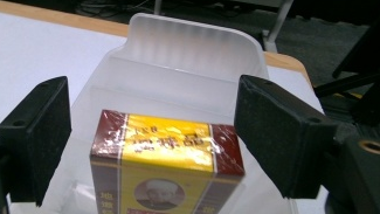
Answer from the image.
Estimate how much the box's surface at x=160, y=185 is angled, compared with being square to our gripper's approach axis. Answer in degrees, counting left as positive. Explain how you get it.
Normal (right, down, forward): (0.03, 0.73, -0.68)
Fingers: (-0.21, -0.43, 0.88)
Result: 9
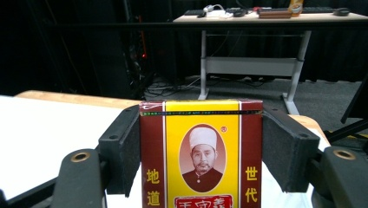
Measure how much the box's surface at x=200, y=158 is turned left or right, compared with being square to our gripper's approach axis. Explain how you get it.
Normal (right, down, forward): (0.03, 0.06, -1.00)
Fingers: (-0.01, -0.31, 0.95)
Result: 1° right
